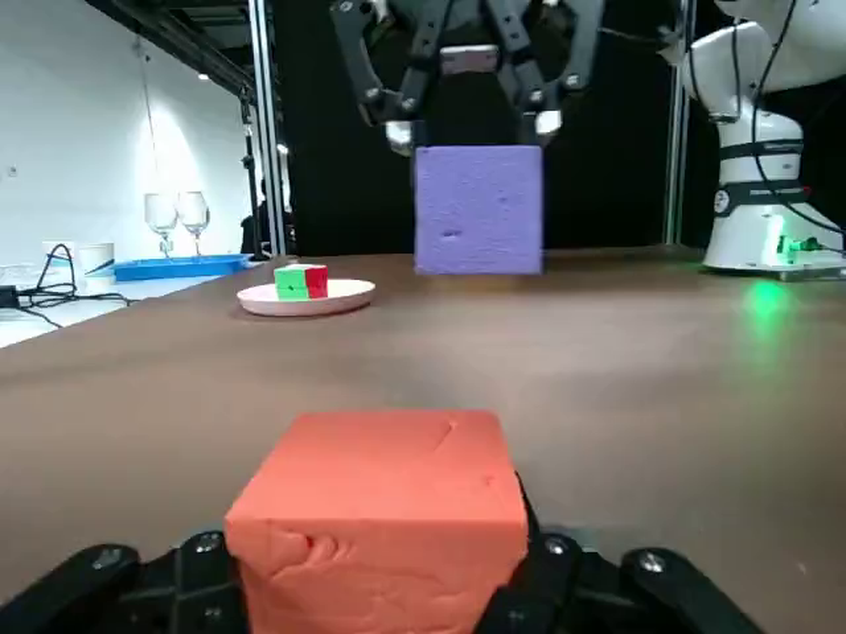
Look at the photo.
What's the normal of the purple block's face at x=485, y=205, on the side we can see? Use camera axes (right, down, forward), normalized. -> [-0.01, -0.10, -1.00]
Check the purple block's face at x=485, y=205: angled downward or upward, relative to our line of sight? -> Upward
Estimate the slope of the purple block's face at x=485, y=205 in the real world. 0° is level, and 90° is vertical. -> 73 degrees
